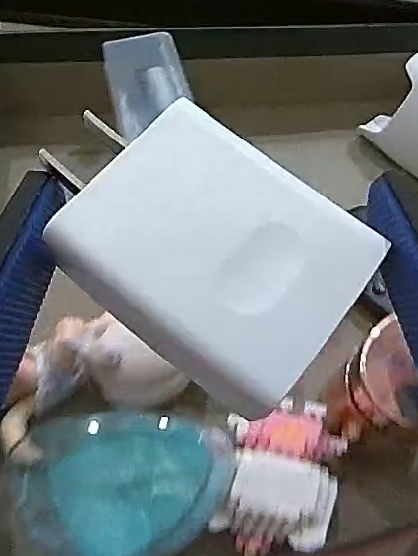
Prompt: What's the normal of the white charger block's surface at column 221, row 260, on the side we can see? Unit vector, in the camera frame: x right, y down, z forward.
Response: x=0.11, y=-0.27, z=-0.96

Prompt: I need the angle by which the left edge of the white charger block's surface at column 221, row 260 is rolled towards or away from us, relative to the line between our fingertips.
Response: 6° towards us

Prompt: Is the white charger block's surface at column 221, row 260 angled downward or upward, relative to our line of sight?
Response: upward

